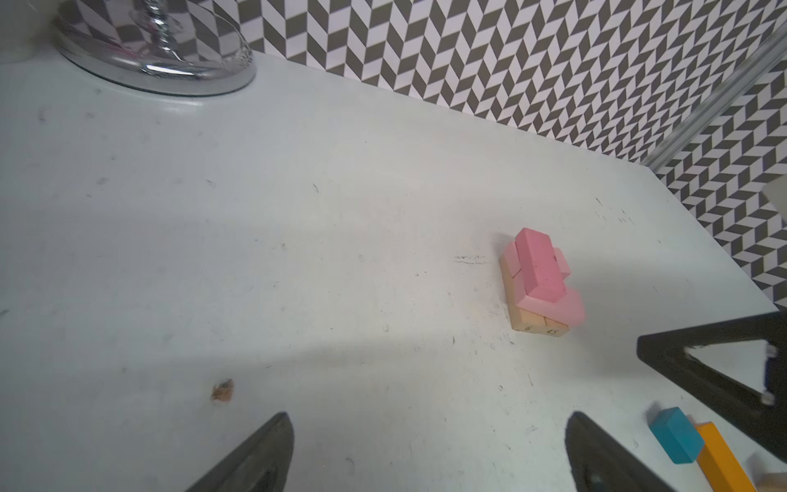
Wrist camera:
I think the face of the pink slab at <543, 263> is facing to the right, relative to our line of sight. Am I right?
yep

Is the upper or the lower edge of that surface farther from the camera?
upper

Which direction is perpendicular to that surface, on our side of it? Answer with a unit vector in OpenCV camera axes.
[0.25, -0.62, -0.74]

